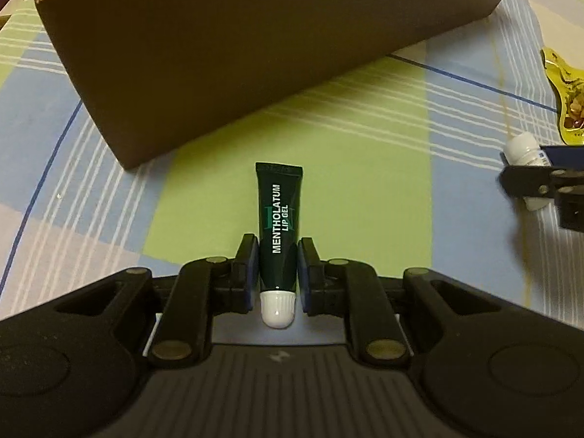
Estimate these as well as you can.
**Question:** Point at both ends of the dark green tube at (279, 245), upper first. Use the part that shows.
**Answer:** (282, 163) and (275, 327)

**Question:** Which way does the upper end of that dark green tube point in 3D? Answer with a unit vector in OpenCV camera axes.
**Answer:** x=0.03, y=-0.97, z=0.22

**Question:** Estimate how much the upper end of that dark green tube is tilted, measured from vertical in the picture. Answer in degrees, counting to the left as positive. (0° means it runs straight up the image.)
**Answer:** -2

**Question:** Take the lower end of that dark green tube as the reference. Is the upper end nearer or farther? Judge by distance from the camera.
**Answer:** farther

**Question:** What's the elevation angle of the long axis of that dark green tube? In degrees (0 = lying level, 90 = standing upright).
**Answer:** 6 degrees

